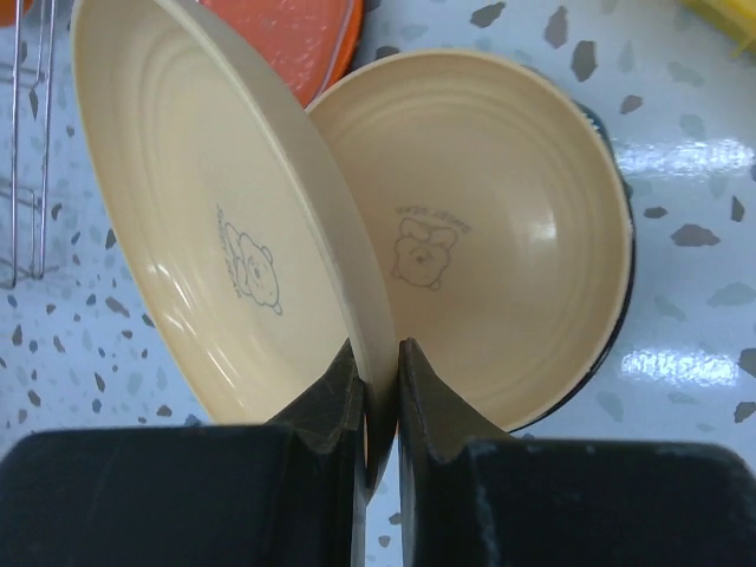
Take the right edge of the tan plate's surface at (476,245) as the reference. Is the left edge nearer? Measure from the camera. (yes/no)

No.

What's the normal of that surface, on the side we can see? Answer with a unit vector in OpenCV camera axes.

x=-0.47, y=0.08, z=-0.88

